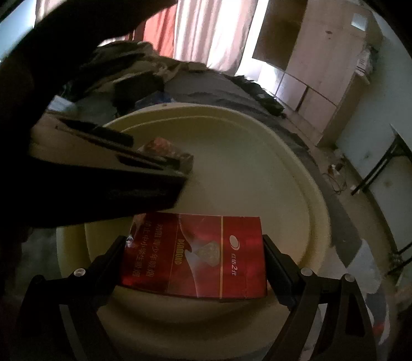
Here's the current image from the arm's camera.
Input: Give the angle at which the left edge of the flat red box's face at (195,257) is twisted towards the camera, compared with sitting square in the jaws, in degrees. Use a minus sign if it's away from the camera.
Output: -1
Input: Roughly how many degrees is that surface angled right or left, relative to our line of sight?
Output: Right by 1 degree.
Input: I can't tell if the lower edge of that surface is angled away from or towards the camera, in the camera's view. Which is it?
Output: Towards.
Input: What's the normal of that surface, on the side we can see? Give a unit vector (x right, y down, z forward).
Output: x=0.06, y=-0.65, z=-0.76
